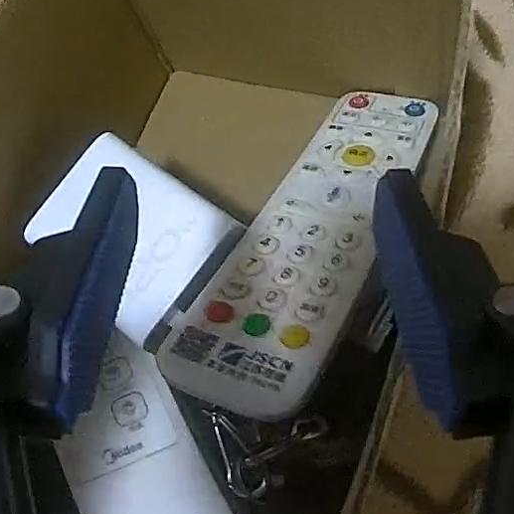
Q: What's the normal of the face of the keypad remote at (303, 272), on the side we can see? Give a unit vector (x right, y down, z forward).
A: [-0.12, -0.67, -0.74]
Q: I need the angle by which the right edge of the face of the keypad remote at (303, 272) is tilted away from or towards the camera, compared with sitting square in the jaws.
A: 7° towards the camera
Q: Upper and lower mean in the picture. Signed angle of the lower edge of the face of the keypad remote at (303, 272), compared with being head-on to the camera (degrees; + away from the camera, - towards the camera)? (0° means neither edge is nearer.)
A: -40
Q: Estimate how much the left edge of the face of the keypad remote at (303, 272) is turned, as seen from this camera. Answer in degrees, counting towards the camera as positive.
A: -5
